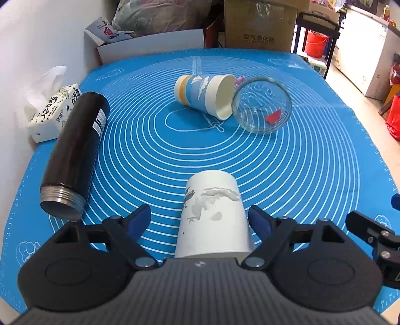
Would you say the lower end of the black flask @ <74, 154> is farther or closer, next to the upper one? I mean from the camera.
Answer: closer
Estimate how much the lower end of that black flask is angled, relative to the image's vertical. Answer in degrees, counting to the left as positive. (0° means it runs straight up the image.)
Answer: 17
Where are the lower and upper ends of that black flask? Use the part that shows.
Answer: <60, 218> and <98, 93>
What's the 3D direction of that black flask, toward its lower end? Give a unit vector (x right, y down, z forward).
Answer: [0.14, 0.80, -0.58]
